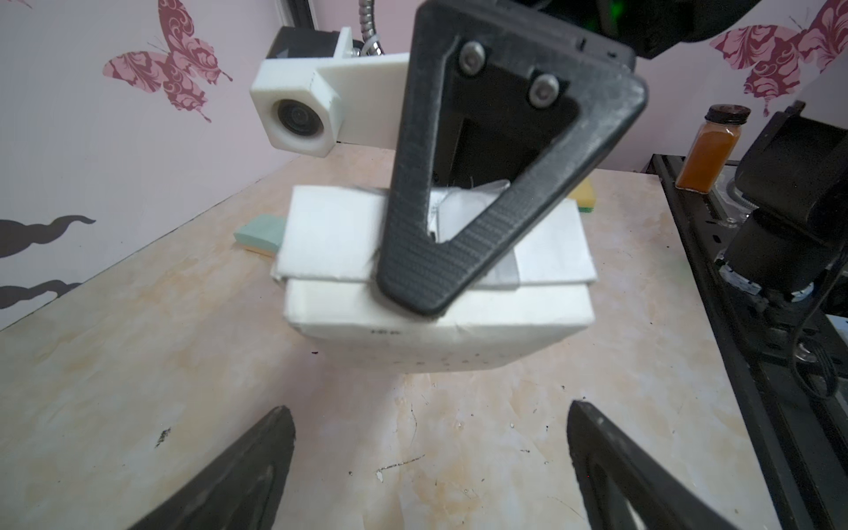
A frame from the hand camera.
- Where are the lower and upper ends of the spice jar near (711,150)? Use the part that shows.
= (692,191) and (733,104)
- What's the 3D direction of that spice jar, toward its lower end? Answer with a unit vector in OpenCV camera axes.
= [-0.01, 0.83, 0.56]
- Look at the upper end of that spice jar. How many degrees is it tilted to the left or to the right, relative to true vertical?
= 2 degrees left.
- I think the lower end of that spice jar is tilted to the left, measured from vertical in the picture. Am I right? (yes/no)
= Yes.
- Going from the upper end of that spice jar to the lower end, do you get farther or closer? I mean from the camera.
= Farther.
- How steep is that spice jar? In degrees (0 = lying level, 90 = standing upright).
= 83 degrees.
